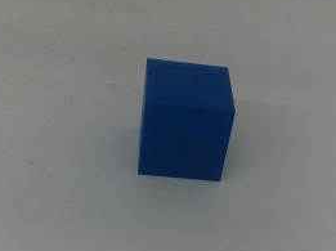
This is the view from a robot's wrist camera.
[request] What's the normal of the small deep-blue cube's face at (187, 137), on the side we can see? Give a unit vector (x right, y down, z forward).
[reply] x=-0.02, y=0.55, z=-0.84
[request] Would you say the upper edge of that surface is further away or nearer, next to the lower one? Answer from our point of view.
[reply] Nearer
